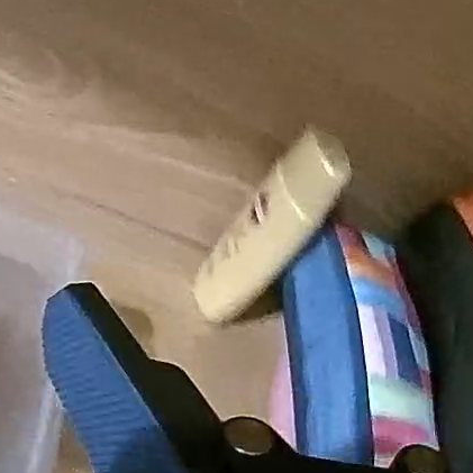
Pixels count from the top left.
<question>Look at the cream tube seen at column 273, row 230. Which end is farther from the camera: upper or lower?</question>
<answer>lower</answer>
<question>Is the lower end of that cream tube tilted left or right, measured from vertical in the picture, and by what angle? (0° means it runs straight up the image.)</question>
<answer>37 degrees left</answer>
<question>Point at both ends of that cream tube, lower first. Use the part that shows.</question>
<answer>column 203, row 317 and column 337, row 138</answer>
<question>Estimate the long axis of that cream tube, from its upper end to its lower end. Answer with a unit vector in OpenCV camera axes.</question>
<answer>x=-0.54, y=0.68, z=0.50</answer>
